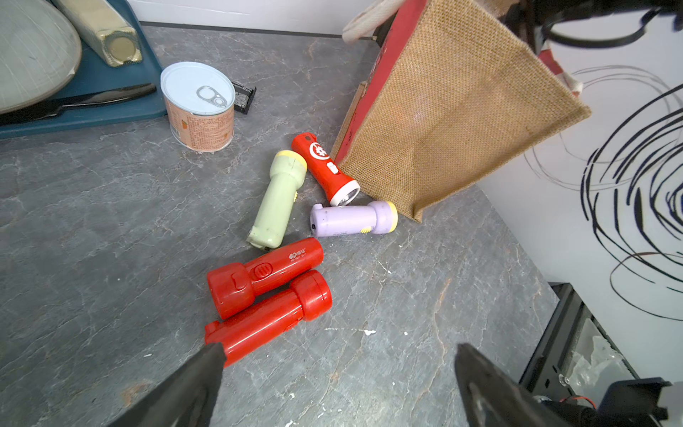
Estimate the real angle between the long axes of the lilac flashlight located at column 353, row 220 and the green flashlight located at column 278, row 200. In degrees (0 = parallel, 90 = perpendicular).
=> 69°.
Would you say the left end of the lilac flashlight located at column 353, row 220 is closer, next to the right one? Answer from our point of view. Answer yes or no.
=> Yes.
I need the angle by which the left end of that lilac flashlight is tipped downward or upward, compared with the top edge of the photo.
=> Downward by 4°.
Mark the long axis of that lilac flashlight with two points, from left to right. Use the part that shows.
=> column 310, row 223 and column 397, row 217
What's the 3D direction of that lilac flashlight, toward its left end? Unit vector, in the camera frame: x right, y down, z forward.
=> [-0.91, 0.04, -0.40]
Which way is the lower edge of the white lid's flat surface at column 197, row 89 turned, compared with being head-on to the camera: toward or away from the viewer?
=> Toward the viewer.
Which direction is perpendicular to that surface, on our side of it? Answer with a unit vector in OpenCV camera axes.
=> [0.43, -0.40, -0.81]
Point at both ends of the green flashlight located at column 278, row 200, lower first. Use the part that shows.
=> column 263, row 249 and column 292, row 151
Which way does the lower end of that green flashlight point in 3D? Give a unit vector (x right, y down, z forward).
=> [-0.15, 0.87, -0.46]
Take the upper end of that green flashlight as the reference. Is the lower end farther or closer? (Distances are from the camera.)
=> Closer.
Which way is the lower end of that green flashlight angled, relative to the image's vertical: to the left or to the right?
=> To the left.
